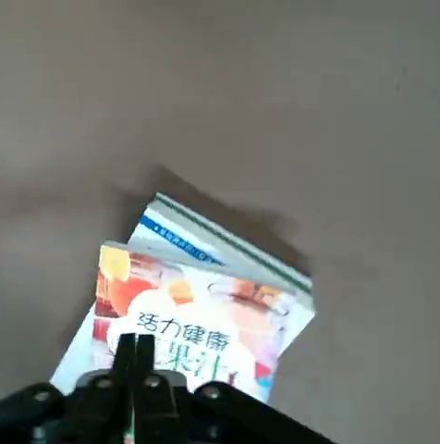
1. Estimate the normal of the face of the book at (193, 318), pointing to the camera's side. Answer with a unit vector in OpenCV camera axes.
[-0.10, 0.22, -0.97]
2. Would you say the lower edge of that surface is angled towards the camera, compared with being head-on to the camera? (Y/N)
N
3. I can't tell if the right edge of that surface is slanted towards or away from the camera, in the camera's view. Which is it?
Towards.
